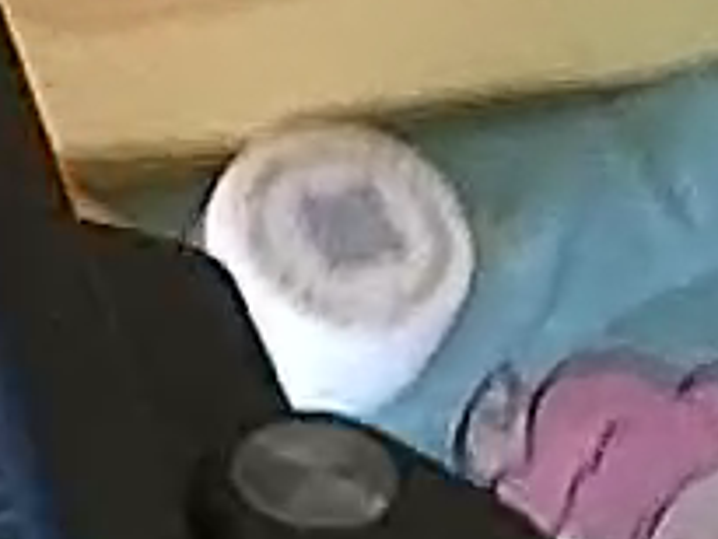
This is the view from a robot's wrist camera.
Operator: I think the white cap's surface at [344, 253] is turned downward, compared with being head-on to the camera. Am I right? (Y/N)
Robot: N
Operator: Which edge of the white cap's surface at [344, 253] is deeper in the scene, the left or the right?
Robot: The right edge.
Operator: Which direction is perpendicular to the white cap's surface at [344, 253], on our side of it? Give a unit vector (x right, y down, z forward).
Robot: [0.35, -0.57, -0.74]
